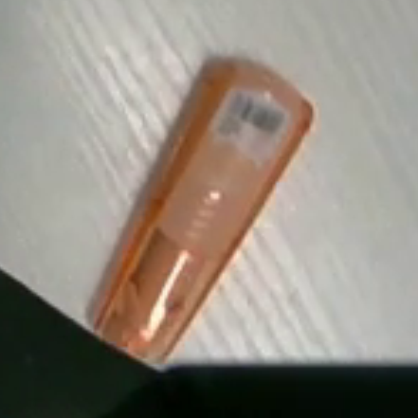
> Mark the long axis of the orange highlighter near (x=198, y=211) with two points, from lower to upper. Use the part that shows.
(x=119, y=347) and (x=277, y=73)
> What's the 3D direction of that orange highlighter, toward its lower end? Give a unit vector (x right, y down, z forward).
[-0.49, 0.86, 0.17]
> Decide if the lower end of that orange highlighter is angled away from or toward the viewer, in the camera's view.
away
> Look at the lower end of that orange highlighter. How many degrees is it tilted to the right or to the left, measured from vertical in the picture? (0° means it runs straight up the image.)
30 deg left
